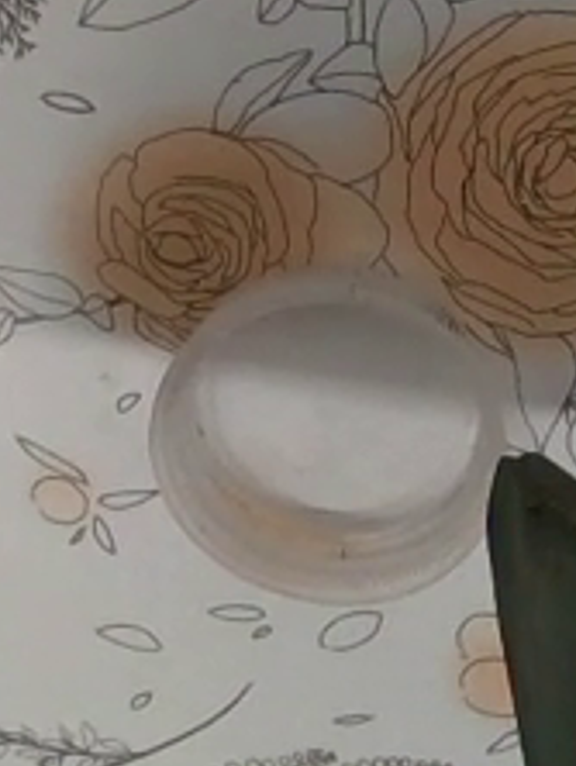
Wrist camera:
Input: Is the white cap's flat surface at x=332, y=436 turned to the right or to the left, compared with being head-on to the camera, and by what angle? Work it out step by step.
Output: Normal (right, down, forward): [-0.14, 0.48, -0.87]
Result: 8° to the left
